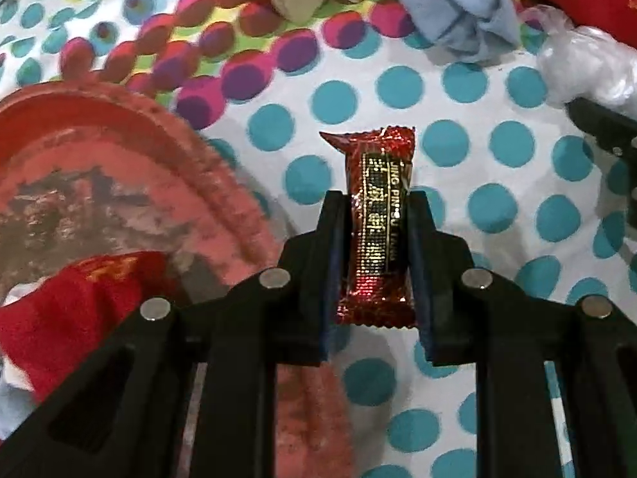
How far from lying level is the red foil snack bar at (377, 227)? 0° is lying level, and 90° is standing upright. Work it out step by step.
Ends: upper (381, 126); lower (373, 327)
Axis, lower to upper (right, down, forward): x=0.07, y=-1.00, z=0.02
Up: x=-0.17, y=-0.08, z=-0.98
Result: 3°.
